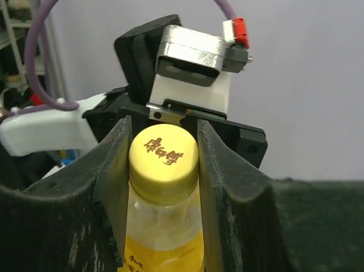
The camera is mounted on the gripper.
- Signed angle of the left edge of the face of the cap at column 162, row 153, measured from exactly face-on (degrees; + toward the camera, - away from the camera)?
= 0
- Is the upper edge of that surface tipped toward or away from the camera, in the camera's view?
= away
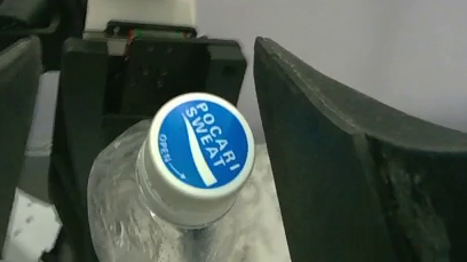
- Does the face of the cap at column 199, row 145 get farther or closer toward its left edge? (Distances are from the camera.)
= closer
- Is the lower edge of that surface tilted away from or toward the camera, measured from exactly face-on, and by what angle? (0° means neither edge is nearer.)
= toward by 17 degrees
